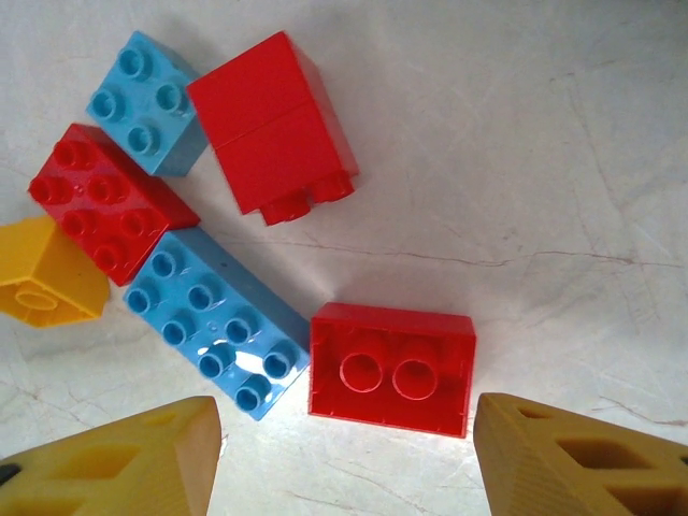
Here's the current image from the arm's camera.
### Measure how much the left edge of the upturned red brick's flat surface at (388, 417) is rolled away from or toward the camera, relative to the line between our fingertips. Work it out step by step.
Normal (right, down, forward): [-0.22, 0.11, -0.97]
Line between the fingertips: [1.00, -0.01, 0.00]
Result: Away by 13 degrees.

